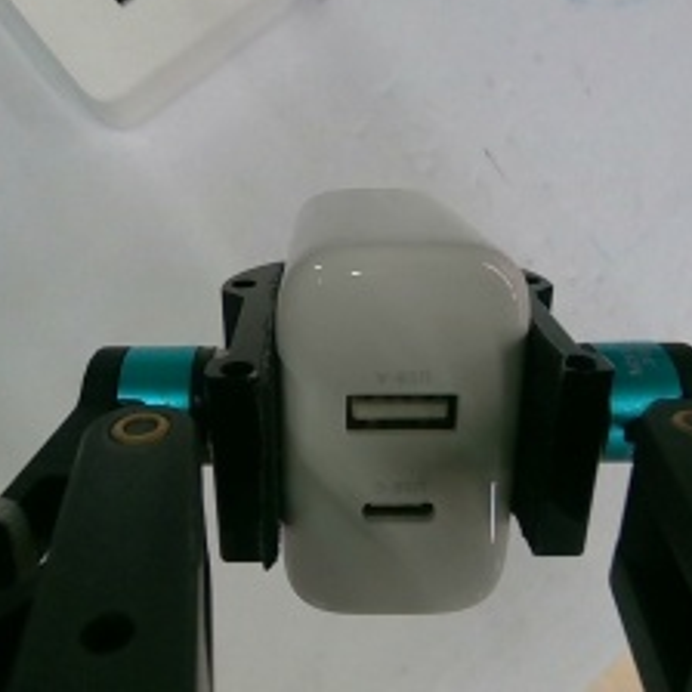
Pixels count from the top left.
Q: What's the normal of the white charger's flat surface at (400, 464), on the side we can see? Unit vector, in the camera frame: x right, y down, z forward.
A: (0.05, 0.30, -0.95)
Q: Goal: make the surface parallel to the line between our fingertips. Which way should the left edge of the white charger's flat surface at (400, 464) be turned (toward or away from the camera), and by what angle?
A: 0°
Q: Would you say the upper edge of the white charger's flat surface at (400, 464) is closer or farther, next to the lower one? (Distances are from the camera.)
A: Closer
